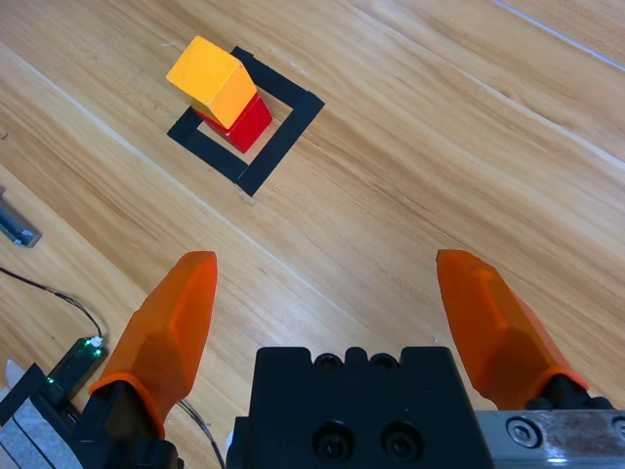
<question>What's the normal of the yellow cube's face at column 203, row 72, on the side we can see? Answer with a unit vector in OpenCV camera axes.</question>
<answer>x=-0.13, y=-0.18, z=-0.98</answer>
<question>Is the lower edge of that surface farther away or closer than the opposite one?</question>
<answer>Closer.</answer>
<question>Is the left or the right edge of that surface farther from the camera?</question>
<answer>Left.</answer>
